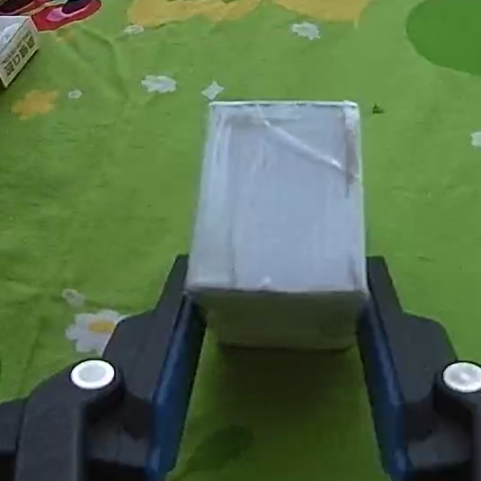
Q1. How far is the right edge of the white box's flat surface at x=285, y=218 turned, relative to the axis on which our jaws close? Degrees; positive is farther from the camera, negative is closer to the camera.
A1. -2

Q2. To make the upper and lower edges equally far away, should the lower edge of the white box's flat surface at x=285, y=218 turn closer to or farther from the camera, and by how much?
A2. Turn it farther from the camera by 27 degrees

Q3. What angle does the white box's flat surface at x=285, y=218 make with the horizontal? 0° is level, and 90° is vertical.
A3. 9 degrees

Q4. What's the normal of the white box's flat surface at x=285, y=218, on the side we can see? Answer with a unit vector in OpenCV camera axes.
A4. (-0.09, -0.41, -0.91)

